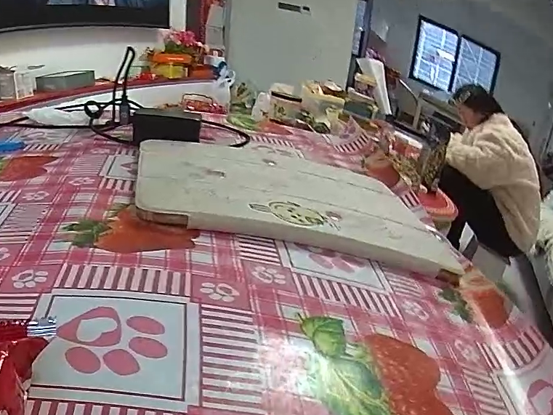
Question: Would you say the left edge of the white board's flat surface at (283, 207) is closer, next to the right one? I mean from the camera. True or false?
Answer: true

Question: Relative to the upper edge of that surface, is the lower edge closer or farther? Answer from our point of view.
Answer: closer

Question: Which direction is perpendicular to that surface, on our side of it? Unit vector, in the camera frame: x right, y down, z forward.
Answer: x=0.22, y=-0.91, z=-0.36

